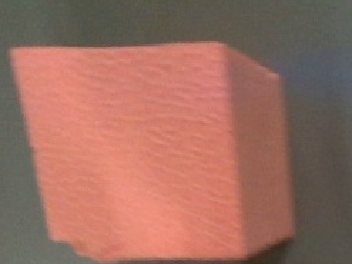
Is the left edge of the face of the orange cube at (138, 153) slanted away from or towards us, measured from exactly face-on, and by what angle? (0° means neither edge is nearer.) away from us by 27°
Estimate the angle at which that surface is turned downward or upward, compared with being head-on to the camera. 0°
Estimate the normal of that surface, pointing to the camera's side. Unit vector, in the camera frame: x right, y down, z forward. x=-0.41, y=-0.04, z=-0.91
